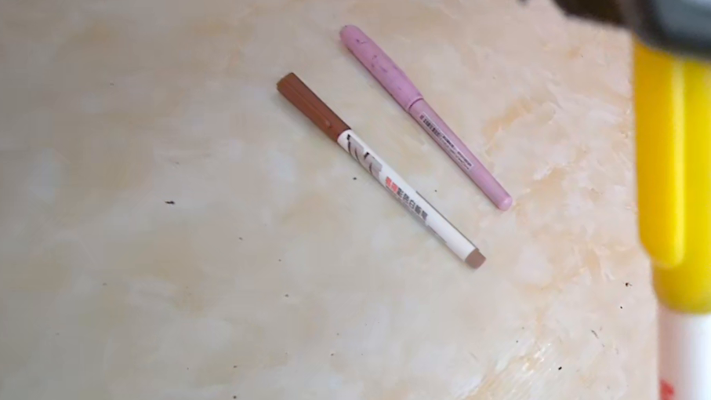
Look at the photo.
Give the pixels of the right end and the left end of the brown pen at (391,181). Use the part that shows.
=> (481,265) and (281,78)
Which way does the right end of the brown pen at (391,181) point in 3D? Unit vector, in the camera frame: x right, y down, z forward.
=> x=0.67, y=0.67, z=-0.33
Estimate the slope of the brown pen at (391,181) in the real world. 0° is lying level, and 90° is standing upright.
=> 1°.
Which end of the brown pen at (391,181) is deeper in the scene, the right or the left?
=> The left end.
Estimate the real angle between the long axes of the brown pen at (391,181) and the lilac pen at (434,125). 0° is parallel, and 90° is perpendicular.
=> 4°.
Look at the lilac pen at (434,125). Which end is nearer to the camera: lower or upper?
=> The lower end.
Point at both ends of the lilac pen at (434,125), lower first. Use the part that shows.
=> (509,207) and (344,26)
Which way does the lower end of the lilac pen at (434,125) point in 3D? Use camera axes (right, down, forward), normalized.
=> x=0.62, y=0.71, z=-0.34
